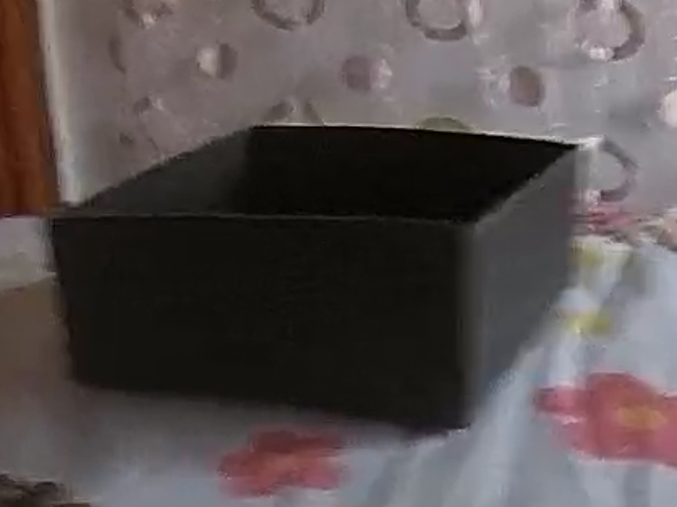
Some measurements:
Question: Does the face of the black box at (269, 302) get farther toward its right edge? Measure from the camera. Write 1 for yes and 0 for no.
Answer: 0

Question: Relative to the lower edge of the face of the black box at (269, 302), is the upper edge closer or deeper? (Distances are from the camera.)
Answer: closer

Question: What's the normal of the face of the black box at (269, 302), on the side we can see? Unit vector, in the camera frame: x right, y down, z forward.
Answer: [-0.47, 0.31, -0.83]

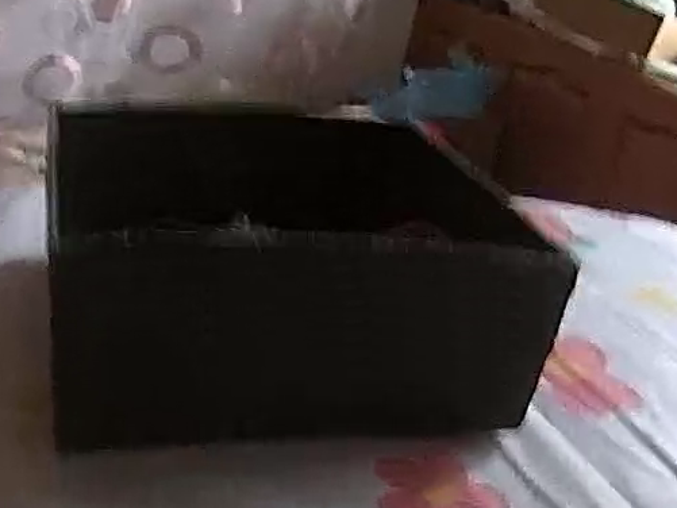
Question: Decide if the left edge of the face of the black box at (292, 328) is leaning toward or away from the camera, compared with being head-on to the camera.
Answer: toward

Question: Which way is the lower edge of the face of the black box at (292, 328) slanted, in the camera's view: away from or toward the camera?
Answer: away

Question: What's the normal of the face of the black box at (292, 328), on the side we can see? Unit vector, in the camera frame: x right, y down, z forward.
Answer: [0.27, 0.45, -0.85]

